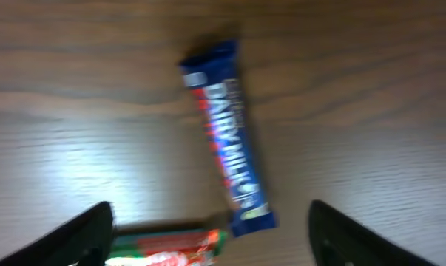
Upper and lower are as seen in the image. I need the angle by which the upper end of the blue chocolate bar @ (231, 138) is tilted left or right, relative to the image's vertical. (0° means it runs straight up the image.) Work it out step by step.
Ends: upper (205, 47); lower (257, 232)
Result: Left by 16 degrees
